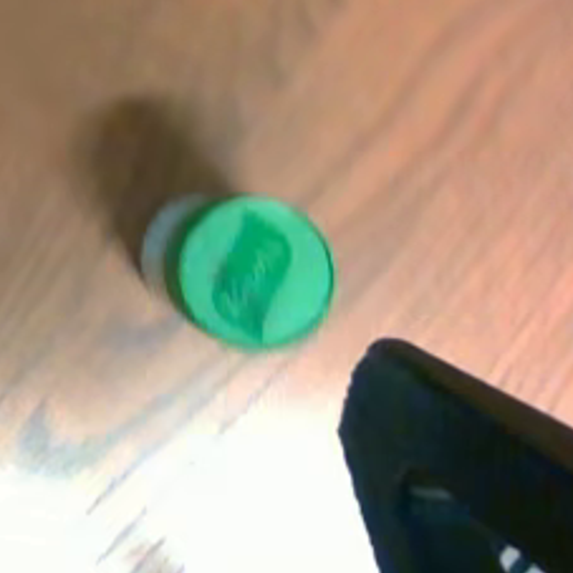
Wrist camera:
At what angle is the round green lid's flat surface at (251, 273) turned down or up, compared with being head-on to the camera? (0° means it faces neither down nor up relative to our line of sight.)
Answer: 4 deg down
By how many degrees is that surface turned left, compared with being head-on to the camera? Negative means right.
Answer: -17
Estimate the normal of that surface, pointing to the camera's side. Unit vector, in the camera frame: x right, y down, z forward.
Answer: [0.32, 0.08, -0.94]
